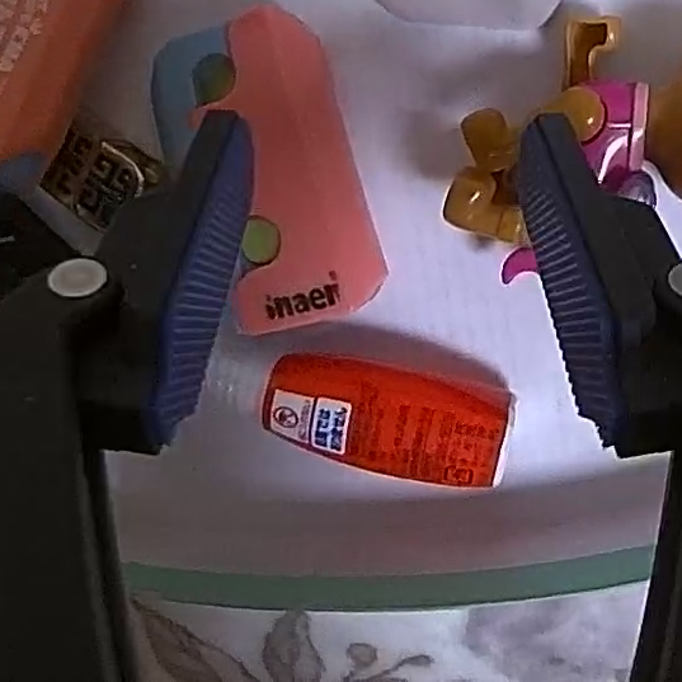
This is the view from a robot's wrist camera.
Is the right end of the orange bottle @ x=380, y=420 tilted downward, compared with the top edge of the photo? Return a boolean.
true
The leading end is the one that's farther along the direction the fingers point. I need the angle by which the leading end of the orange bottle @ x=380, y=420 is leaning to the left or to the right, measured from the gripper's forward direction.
left by 72 deg
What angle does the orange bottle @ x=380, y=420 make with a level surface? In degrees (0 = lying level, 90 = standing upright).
0 deg
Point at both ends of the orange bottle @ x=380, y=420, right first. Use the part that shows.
x=504, y=450 and x=257, y=382
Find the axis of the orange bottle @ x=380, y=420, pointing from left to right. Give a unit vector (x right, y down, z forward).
x=0.94, y=0.29, z=-0.20
